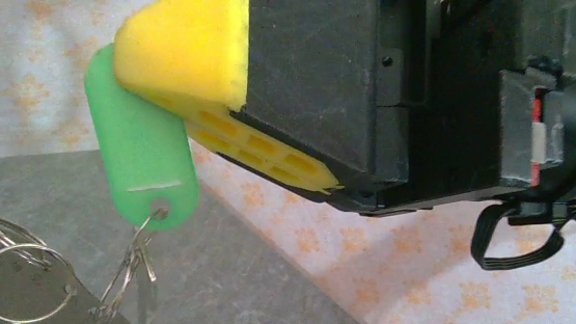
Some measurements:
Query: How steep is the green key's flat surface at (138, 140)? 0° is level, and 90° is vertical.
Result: 60 degrees
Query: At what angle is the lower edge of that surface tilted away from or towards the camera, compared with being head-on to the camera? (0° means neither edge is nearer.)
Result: towards by 10 degrees
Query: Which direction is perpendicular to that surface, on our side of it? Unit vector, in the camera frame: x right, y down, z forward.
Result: x=0.06, y=-0.14, z=-0.99
